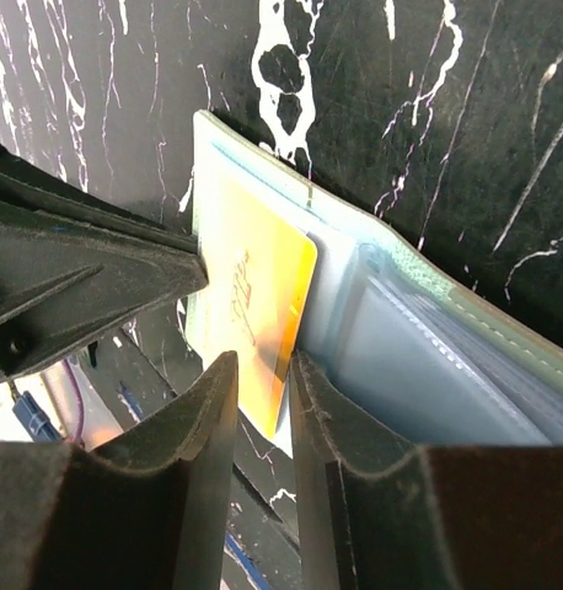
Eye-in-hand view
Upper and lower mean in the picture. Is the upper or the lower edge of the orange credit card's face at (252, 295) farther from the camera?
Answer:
lower
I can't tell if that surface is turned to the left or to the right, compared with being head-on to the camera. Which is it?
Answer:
left
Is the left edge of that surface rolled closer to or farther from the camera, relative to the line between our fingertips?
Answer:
farther
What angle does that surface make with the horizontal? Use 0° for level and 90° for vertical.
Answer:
3 deg
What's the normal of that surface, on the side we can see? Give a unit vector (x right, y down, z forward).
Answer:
x=-0.76, y=0.29, z=-0.59
